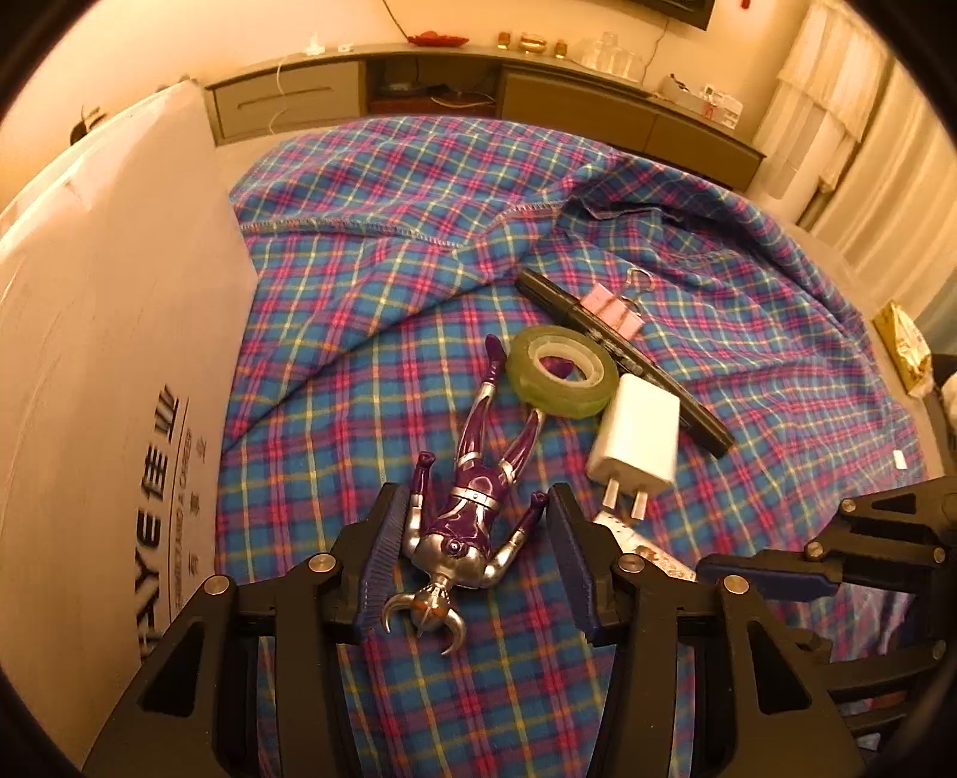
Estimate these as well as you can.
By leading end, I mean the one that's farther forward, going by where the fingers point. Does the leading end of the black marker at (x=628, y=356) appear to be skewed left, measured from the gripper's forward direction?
yep
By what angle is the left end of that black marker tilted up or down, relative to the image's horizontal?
up by 39°
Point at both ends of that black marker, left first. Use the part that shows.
(x=517, y=274) and (x=731, y=447)
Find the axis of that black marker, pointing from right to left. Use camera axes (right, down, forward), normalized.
(-0.70, -0.63, 0.35)
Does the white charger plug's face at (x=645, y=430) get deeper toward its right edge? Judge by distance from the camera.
yep
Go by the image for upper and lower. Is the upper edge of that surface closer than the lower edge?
nope
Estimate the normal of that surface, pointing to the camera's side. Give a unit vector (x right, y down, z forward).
(0.18, -0.54, -0.82)
